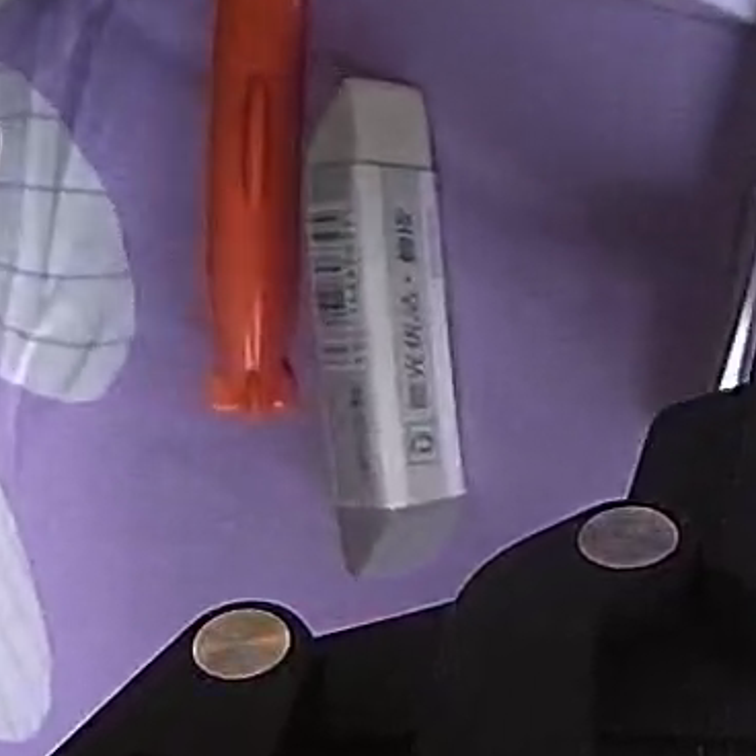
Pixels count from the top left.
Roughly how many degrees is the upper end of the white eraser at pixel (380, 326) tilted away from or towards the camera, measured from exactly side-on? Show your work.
Ends: upper (363, 79); lower (412, 571)
Axis, lower to upper (right, down, forward): x=-0.09, y=-1.00, z=-0.05
Result: 1° towards the camera.

